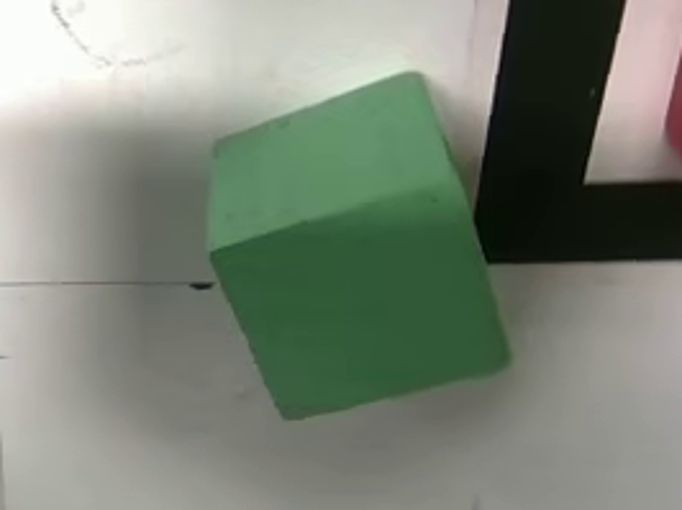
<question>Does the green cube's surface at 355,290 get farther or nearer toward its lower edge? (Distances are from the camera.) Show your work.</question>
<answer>Normal (right, down, forward): [0.08, 0.53, -0.84]
Result: Farther</answer>
